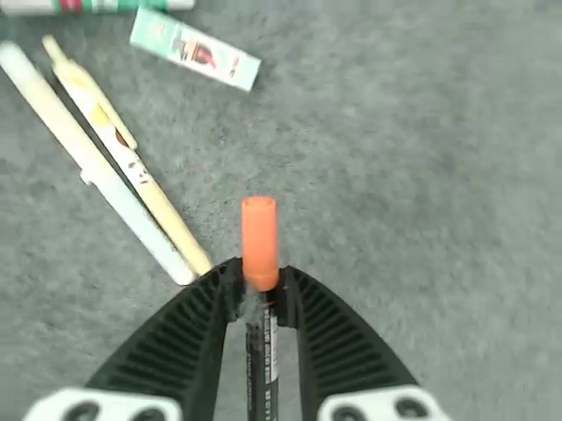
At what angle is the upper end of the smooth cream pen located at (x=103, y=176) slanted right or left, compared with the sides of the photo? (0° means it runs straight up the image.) left by 38°
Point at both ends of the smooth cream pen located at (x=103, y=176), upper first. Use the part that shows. (x=0, y=43) and (x=188, y=283)
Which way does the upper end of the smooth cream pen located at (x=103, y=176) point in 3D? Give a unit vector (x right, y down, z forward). (-0.52, -0.80, -0.28)
